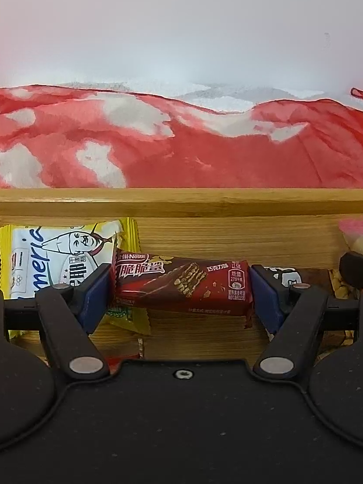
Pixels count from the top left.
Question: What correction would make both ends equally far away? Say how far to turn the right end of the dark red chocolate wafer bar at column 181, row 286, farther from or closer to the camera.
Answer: Turn it 2° farther from the camera.

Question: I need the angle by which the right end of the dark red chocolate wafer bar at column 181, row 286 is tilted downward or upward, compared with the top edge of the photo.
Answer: 6° downward.

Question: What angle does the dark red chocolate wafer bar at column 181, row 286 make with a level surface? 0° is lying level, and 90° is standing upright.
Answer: 1°.

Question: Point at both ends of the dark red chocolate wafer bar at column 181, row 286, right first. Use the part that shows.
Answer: column 252, row 292 and column 109, row 277

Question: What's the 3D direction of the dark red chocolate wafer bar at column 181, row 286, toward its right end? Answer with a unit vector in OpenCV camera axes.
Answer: (0.99, 0.10, -0.04)

